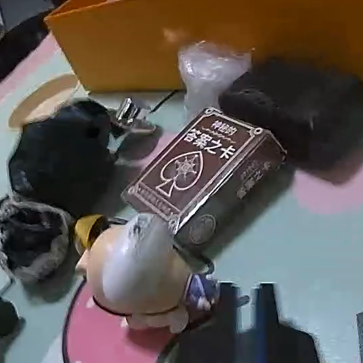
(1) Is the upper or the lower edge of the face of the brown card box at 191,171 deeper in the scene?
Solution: The upper edge
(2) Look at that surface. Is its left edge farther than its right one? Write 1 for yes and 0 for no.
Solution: 1
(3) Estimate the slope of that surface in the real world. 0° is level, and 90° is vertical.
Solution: 9 deg
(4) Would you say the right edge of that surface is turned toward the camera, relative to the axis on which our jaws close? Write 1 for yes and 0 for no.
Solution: 1
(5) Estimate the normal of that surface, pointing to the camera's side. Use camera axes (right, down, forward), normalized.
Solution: x=-0.45, y=-0.55, z=-0.70
